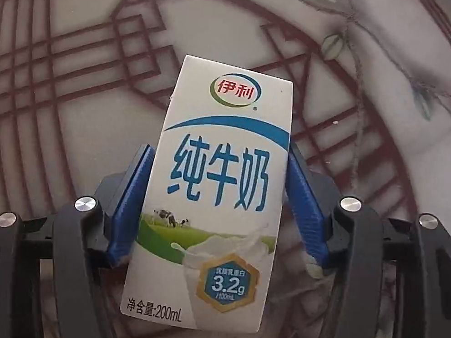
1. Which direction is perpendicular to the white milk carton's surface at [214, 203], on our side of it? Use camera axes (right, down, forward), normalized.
x=0.15, y=-0.24, z=-0.96
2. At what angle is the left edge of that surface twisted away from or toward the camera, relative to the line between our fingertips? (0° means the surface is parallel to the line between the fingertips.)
toward by 7 degrees
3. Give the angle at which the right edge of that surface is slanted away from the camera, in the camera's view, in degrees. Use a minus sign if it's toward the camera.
7
